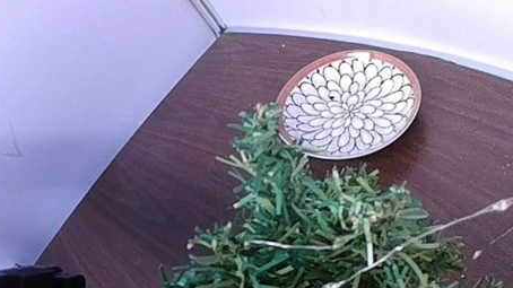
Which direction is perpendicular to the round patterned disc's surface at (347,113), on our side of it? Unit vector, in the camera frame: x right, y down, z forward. x=-0.42, y=-0.62, z=-0.66
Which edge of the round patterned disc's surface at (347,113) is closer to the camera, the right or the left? right
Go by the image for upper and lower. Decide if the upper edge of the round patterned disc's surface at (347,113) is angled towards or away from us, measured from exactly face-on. away
